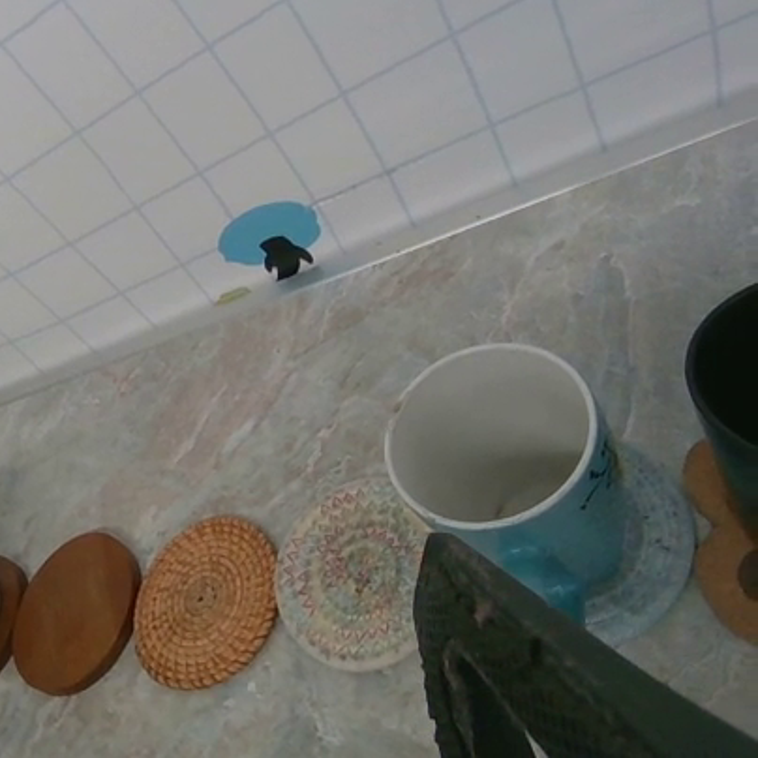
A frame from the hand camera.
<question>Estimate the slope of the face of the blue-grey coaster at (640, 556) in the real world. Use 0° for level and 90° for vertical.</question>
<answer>3°</answer>
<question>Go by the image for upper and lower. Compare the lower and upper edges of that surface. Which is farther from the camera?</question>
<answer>the upper edge</answer>
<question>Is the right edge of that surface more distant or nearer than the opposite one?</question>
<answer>nearer</answer>
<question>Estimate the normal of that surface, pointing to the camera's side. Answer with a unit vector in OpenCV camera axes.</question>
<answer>(-0.42, -0.53, -0.73)</answer>
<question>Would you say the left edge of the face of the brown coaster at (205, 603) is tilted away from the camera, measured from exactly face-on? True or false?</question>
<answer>true</answer>
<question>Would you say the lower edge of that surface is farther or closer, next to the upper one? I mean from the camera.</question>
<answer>closer</answer>
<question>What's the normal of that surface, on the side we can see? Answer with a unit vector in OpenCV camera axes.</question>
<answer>(-0.41, -0.56, -0.72)</answer>
